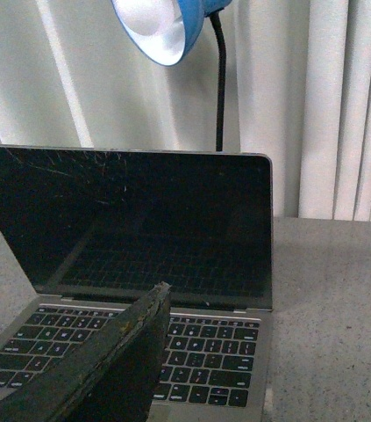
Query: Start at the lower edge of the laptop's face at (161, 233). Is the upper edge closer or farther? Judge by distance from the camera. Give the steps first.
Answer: Normal (right, down, forward): x=-0.28, y=0.59, z=-0.76
Result: closer
